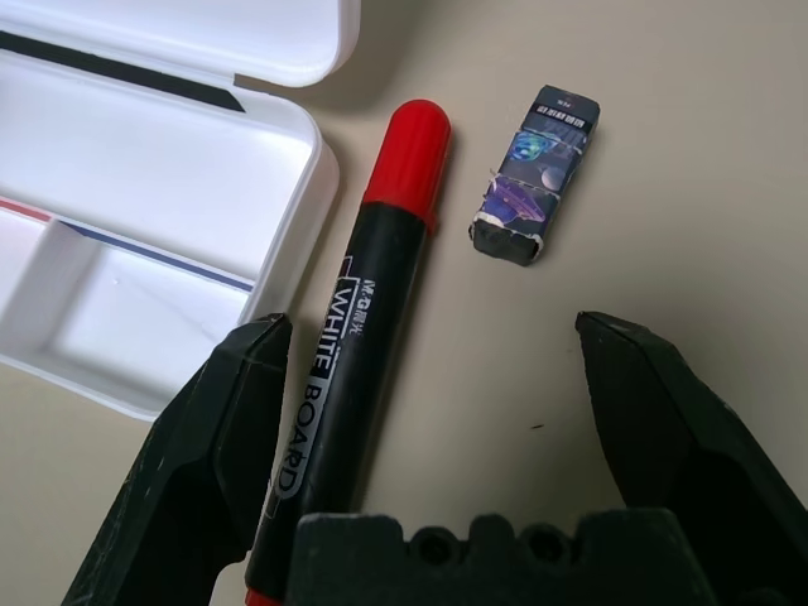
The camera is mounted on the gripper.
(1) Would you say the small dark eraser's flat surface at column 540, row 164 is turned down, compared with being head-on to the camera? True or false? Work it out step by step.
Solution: Normal (right, down, forward): (-0.06, -0.24, -0.97)
Result: false
